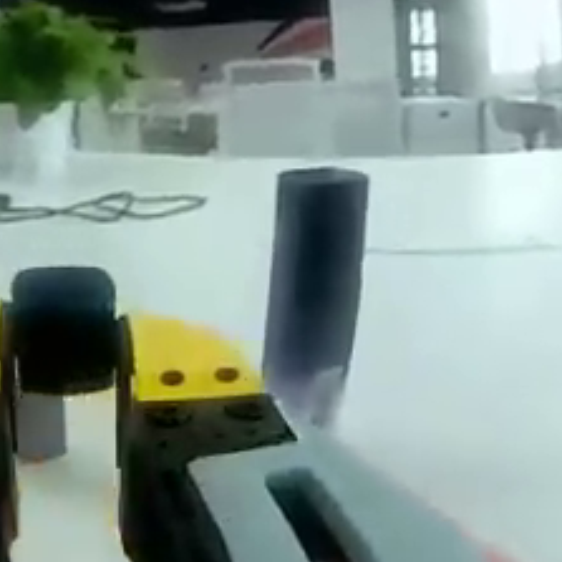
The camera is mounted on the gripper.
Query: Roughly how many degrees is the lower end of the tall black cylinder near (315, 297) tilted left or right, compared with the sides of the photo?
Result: 8° left
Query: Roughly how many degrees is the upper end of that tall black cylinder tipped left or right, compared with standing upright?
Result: 1° right
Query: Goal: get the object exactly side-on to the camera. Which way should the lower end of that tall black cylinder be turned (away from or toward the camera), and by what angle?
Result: Turn it 23° toward the camera
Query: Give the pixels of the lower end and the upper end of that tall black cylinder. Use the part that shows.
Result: (294, 423) and (327, 169)
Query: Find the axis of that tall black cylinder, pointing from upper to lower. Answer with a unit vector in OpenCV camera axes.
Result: (-0.07, 0.94, 0.34)
